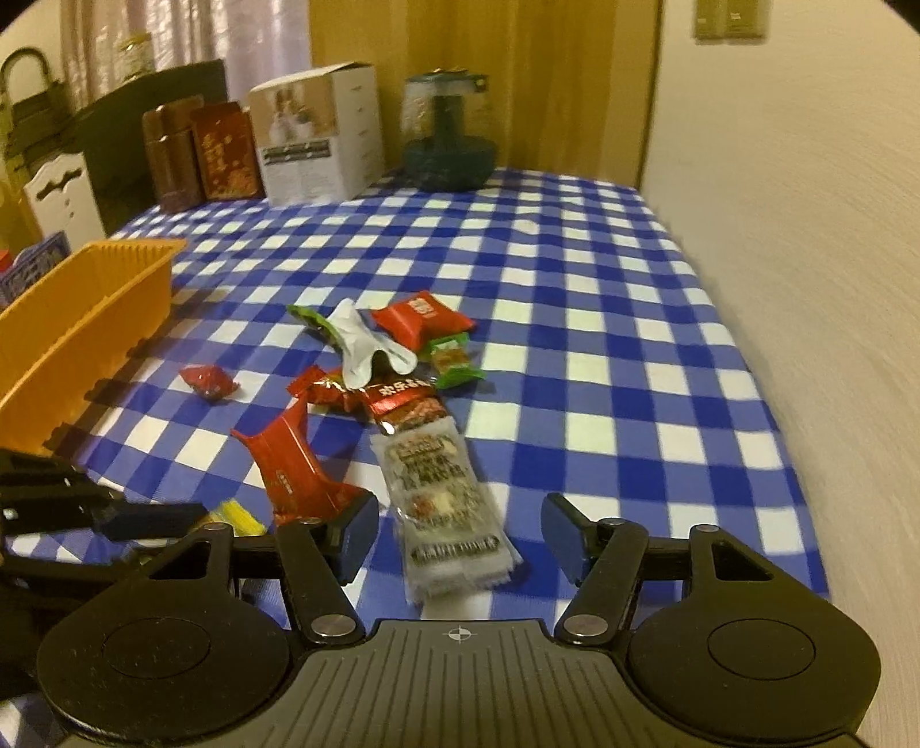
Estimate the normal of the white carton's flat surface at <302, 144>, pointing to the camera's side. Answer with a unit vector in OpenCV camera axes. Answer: x=-0.23, y=0.65, z=-0.72
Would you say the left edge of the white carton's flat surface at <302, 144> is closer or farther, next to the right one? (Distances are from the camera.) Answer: farther
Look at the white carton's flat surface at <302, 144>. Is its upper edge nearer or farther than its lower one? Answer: nearer
